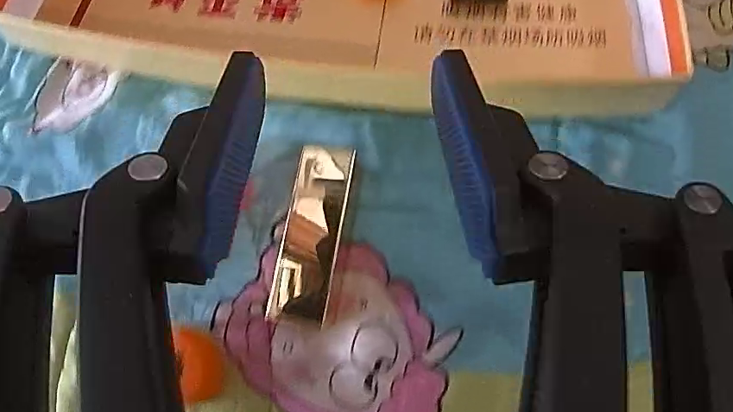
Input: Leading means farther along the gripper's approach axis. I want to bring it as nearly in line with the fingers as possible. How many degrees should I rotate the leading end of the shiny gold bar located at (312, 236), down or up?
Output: Turn it down by 36 deg
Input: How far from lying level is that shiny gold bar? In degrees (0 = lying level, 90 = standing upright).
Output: 2 deg
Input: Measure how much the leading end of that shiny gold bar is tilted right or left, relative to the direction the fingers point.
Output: Right by 11 deg
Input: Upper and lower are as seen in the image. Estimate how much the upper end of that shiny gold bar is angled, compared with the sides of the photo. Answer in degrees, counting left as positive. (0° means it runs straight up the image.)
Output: -11
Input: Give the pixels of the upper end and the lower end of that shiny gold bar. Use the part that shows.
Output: (330, 145) and (294, 325)
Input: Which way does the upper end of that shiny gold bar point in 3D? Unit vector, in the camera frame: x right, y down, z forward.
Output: (0.15, -0.97, 0.16)
